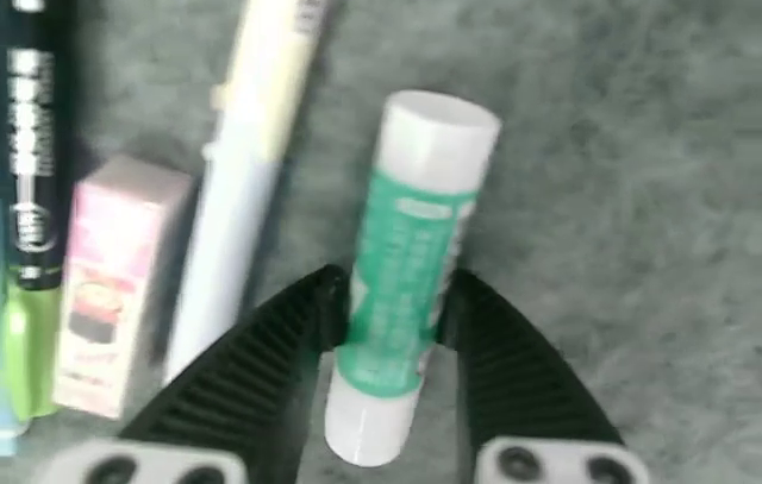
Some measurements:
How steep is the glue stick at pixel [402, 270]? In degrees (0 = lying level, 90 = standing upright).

2°

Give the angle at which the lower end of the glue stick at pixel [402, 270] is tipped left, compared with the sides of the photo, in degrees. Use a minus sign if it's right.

14

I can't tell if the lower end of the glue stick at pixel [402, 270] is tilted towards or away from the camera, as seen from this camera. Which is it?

Away

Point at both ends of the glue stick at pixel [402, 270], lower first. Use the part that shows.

[354, 464] and [446, 94]

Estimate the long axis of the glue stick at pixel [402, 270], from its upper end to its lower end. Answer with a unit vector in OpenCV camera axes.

x=-0.19, y=0.86, z=0.47

